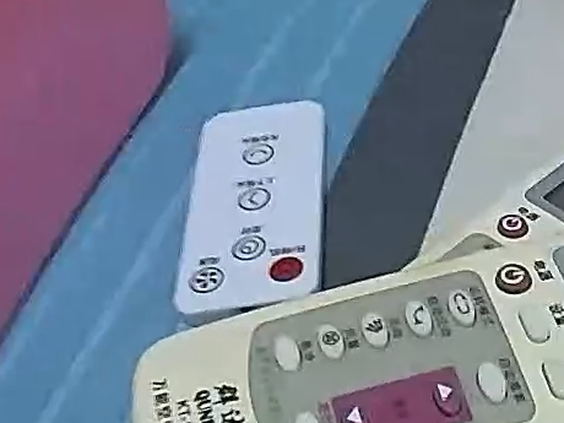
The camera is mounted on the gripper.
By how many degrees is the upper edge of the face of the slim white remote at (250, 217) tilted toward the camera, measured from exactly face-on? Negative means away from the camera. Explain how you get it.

Normal (right, down, forward): [-0.21, -0.71, -0.67]
Result: -47

